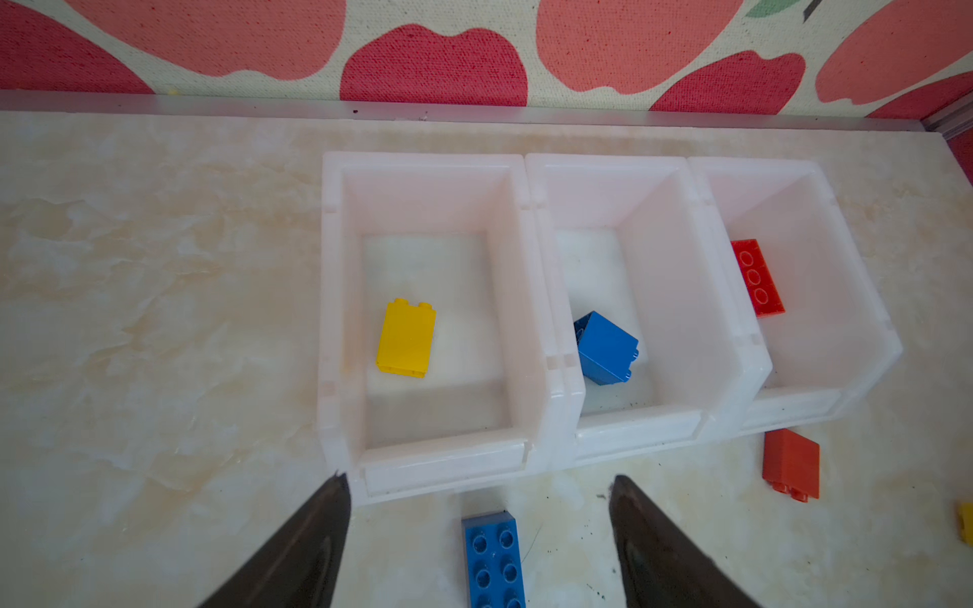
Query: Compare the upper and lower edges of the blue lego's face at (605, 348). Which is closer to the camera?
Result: The lower edge
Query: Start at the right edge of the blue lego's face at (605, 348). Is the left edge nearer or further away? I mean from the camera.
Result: Nearer
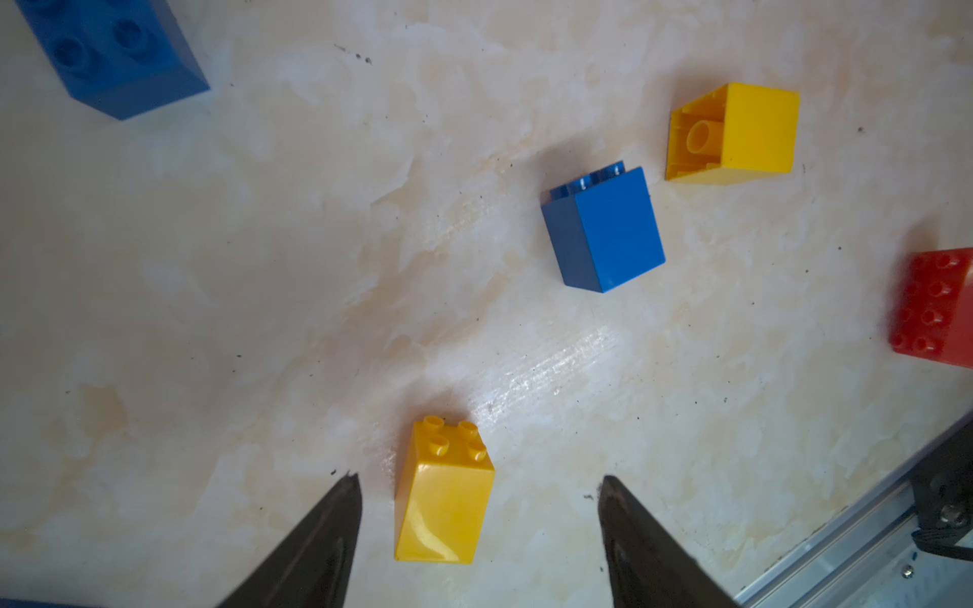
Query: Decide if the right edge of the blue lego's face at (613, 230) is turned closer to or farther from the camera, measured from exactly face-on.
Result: Farther from the camera
